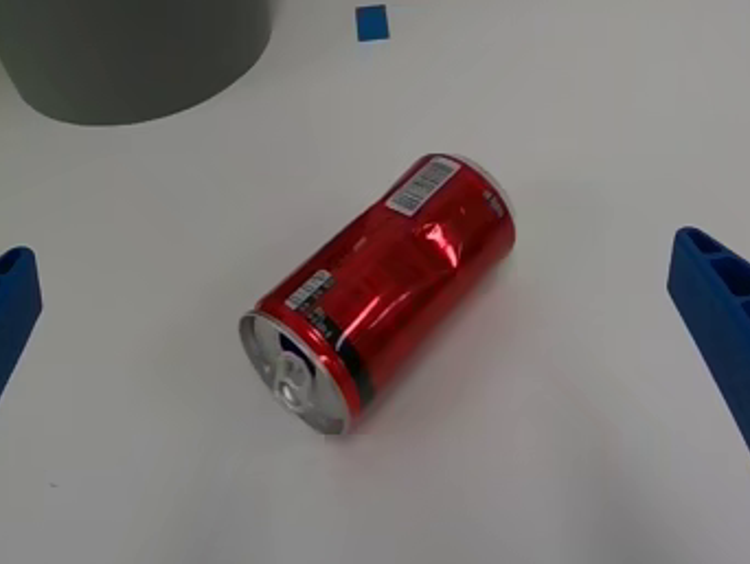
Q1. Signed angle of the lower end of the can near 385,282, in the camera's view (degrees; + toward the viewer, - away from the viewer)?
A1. 27

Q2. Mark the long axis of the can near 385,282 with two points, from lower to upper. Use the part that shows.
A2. 276,396 and 487,174

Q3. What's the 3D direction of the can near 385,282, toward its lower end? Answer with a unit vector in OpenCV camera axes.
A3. x=-0.63, y=0.64, z=-0.44

